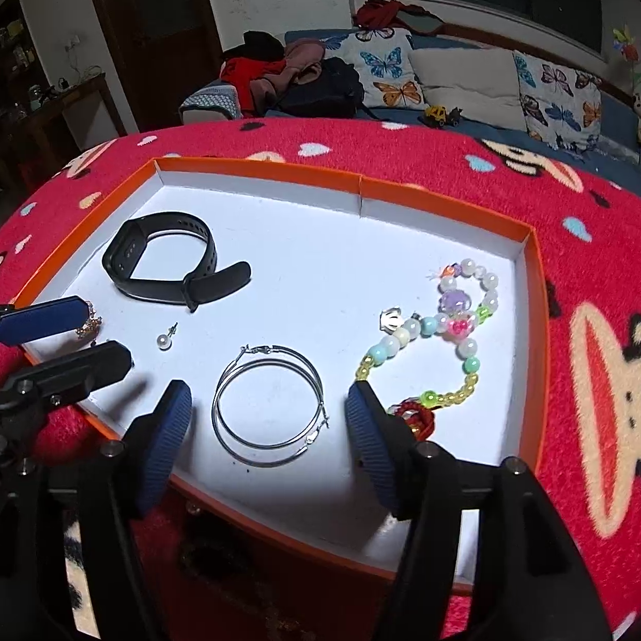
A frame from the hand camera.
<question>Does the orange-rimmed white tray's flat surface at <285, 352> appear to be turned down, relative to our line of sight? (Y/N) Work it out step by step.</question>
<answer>Normal (right, down, forward): (-0.03, -0.54, -0.84)
Result: N</answer>
